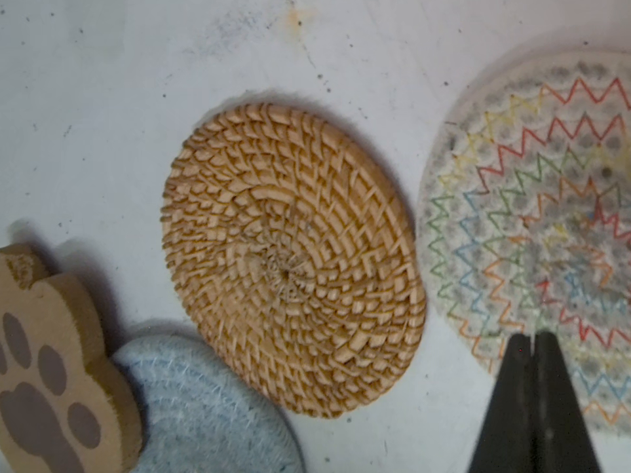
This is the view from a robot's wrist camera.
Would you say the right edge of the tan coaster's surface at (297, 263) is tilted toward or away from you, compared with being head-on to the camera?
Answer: Toward me.
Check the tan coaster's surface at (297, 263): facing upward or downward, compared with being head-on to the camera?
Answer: Downward.
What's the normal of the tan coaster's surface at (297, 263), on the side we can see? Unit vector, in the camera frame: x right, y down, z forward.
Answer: [-0.63, 0.39, -0.67]
